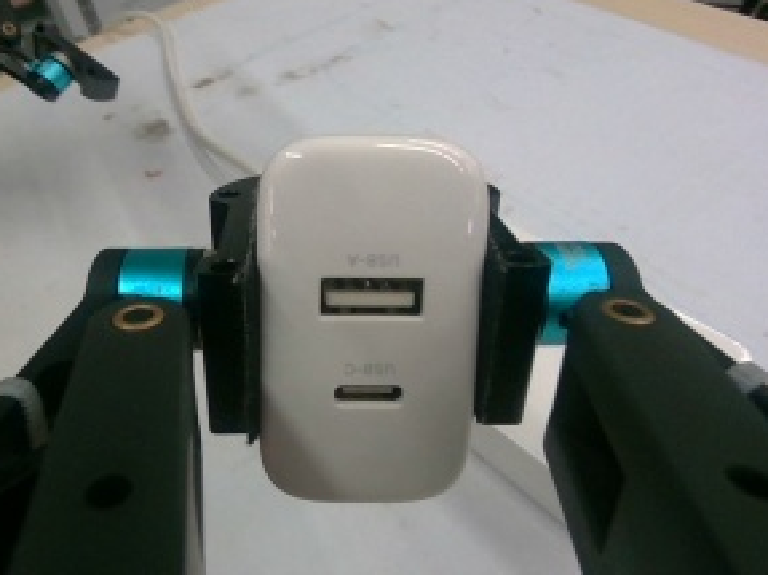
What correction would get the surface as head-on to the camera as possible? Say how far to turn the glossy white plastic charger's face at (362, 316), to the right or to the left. Turn it to the left by 4°.
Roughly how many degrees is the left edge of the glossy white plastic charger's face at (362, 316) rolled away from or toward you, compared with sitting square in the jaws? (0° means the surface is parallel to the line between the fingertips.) Away from me by 2°.
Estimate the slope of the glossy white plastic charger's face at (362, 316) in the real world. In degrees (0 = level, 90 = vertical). 54°.
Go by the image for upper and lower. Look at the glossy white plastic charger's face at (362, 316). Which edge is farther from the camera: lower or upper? The lower edge.
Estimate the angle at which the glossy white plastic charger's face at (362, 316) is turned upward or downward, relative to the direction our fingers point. Upward by 8°.
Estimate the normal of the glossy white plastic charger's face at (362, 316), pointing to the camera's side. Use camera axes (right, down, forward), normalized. [0.11, 0.22, -0.97]
